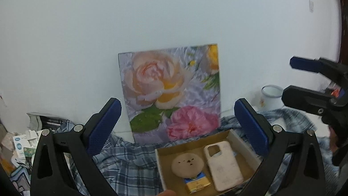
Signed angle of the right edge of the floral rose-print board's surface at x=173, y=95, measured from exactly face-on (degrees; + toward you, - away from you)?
-8
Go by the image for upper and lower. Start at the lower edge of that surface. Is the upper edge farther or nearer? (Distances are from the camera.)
Nearer.
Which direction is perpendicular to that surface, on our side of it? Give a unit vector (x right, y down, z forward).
[0.15, 0.27, -0.95]
